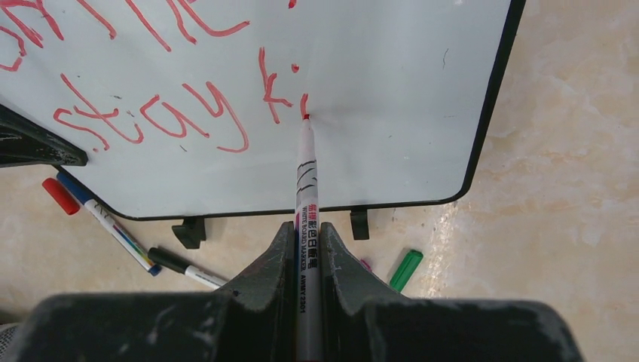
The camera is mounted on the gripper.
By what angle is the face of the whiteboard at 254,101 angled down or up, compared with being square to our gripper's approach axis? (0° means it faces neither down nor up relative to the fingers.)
Down by 5°

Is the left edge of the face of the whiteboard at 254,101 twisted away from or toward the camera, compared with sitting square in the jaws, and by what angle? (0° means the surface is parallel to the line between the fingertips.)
Away from the camera by 4°

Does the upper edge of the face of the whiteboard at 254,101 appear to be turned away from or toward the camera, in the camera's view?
Toward the camera

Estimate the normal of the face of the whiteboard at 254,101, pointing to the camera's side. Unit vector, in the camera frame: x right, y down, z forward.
[-0.07, 0.81, -0.58]

